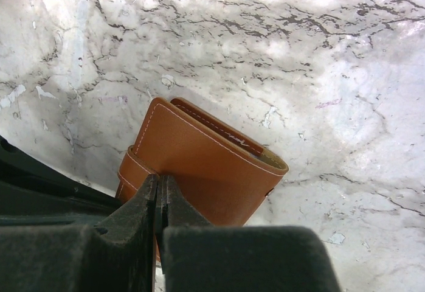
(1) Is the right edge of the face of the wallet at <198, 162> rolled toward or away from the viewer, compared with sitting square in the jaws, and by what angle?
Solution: Toward by 25°.
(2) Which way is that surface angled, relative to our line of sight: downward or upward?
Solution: Down.
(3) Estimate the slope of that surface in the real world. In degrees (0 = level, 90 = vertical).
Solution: 4°.
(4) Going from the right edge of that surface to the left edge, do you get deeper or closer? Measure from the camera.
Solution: Deeper.
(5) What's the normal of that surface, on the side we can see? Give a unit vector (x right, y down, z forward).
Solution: (-0.28, 0.30, -0.91)
